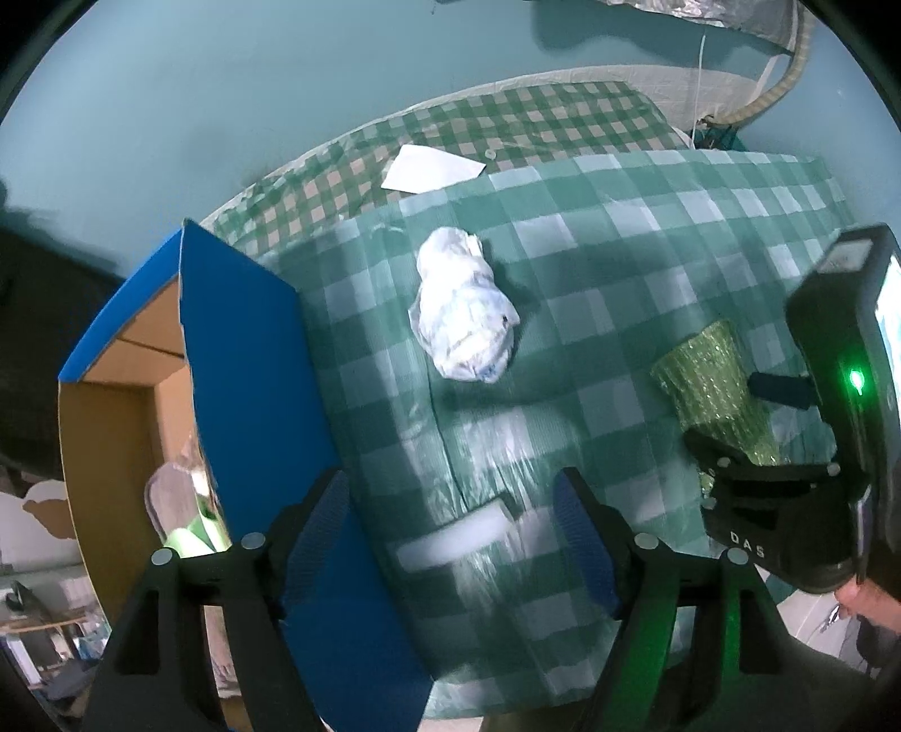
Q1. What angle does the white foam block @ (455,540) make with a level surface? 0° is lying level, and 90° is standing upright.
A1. 1°

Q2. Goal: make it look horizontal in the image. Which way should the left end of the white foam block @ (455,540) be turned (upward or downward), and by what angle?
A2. turn it 25° upward

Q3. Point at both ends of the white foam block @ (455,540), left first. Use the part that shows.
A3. (400,564) and (509,512)

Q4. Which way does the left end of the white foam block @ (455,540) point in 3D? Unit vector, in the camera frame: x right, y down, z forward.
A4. [-0.86, 0.50, 0.03]

